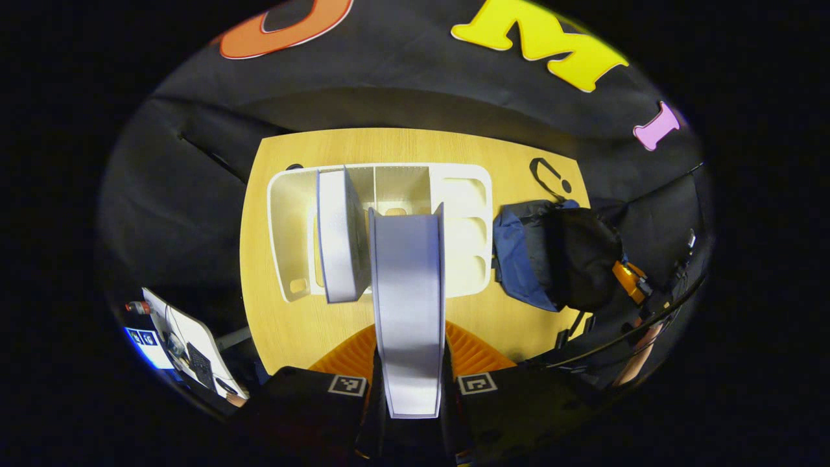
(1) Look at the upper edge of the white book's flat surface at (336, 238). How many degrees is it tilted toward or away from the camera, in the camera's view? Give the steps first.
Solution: Normal (right, down, forward): x=0.16, y=-0.12, z=-0.98
Result: 6° away
